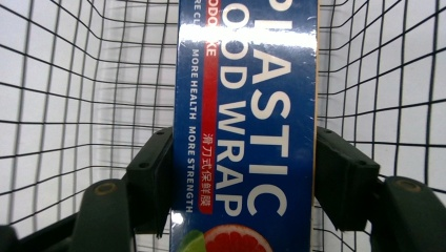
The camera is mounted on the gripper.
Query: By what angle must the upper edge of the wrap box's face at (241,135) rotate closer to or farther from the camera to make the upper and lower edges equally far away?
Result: turn it 2° farther from the camera
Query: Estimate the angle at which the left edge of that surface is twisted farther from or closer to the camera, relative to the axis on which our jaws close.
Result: 4° farther from the camera
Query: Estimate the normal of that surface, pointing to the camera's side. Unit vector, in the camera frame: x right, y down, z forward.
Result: (-0.07, -0.01, -1.00)
